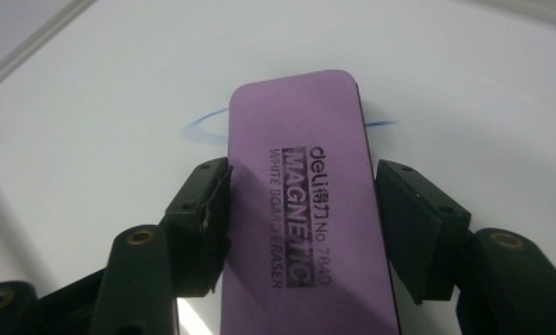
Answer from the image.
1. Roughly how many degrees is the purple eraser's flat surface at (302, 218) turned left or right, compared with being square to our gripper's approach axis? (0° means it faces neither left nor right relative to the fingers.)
left by 15 deg
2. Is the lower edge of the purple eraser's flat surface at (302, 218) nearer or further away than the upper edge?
nearer
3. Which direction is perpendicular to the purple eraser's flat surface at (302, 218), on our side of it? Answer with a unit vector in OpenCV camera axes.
x=-0.18, y=-0.35, z=-0.92
